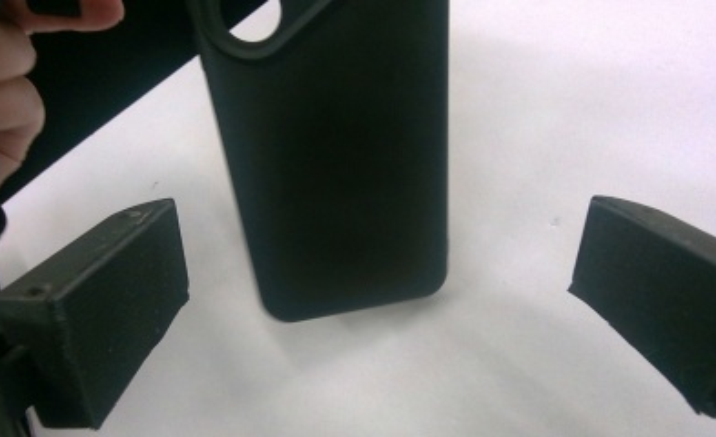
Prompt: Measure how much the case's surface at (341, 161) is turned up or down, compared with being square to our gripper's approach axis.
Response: Down by 7 degrees

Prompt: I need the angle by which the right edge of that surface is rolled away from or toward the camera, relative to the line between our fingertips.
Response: Away from the camera by 6 degrees

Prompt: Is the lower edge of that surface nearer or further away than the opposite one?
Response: Further away

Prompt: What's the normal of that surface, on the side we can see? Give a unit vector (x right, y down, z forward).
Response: [0.13, 0.42, -0.90]

